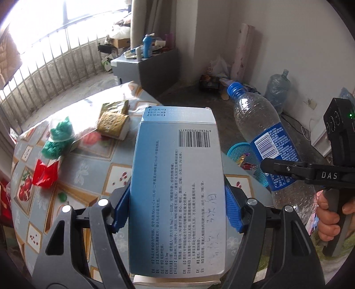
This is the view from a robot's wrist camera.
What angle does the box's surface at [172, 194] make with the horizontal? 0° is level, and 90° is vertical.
9 deg

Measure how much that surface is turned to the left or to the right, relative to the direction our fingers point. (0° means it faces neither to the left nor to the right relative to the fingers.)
to the right by 2 deg

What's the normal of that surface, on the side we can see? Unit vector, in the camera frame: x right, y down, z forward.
(0.04, -0.46, -0.89)

